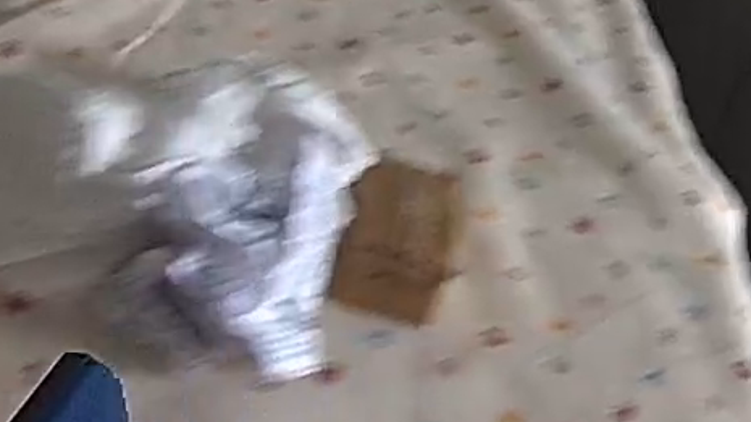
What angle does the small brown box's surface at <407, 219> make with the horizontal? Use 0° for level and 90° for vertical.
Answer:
4°
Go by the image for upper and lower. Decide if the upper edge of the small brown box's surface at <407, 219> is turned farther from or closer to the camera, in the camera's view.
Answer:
farther
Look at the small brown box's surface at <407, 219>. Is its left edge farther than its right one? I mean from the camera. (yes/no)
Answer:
no
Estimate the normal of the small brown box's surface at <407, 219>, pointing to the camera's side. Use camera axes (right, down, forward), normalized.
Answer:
x=0.28, y=-0.69, z=-0.67
